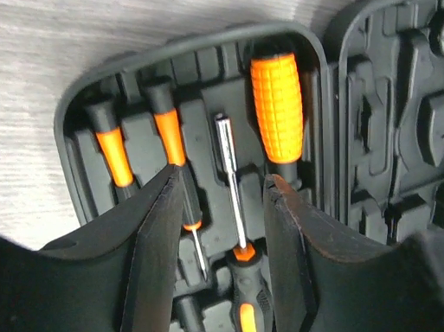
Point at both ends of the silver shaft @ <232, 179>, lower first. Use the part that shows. <243, 248> and <221, 113>
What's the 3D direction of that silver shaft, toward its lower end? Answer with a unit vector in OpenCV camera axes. [0.14, 0.81, 0.56]
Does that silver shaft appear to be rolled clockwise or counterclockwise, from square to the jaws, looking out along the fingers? Counterclockwise
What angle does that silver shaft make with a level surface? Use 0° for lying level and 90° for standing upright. 2 deg
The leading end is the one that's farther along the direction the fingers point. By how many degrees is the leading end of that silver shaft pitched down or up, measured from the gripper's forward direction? Up by 70 deg
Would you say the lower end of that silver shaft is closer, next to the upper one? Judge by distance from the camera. No
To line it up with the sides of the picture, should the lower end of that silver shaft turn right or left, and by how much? Turn it left by 9 deg
